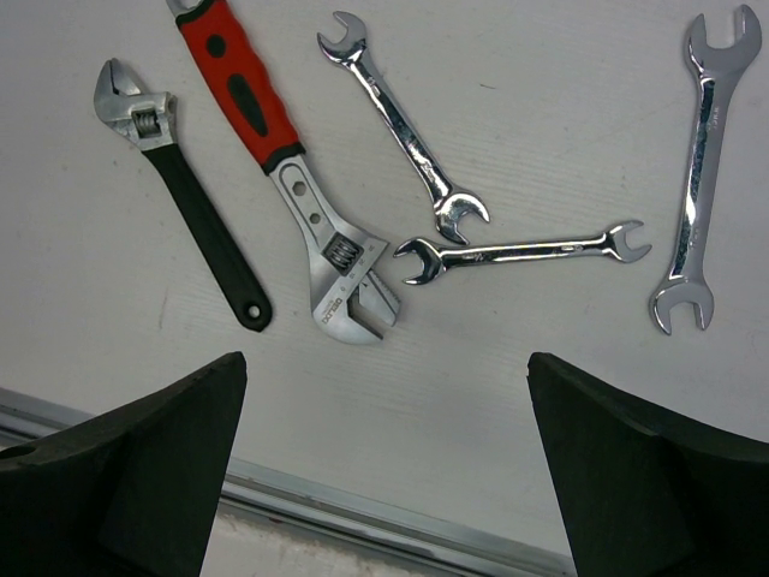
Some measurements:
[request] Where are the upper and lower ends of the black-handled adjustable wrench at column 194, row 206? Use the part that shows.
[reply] column 109, row 60 and column 265, row 328
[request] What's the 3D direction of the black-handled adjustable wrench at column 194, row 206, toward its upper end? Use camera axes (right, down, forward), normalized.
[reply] [-0.49, -0.87, -0.05]
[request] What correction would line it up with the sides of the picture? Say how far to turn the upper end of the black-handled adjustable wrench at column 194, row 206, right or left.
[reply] turn it right by 30°
